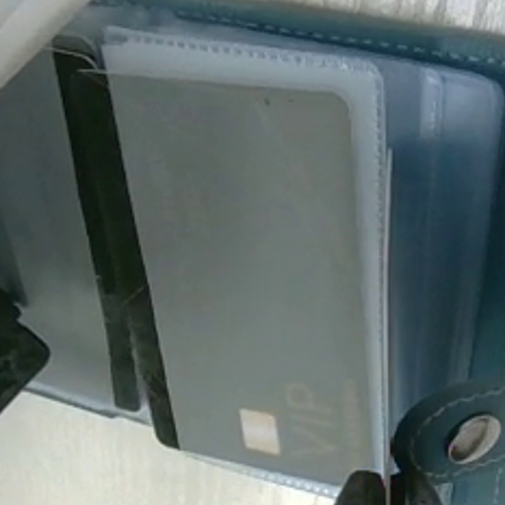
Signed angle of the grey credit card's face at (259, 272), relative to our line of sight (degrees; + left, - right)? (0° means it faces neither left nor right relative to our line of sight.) 31
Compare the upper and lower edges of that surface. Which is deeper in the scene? lower
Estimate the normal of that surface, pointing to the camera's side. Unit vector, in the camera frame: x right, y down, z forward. [-0.47, 0.42, -0.77]
